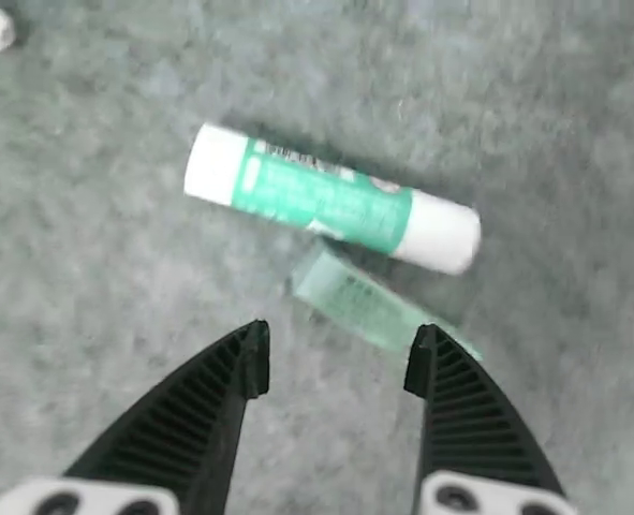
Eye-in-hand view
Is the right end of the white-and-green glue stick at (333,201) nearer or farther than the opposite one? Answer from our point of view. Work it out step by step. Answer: Ends: right (477,247); left (190,154)
Axis, left to right (right, down, forward): x=0.94, y=0.27, z=0.22
Result: Farther.
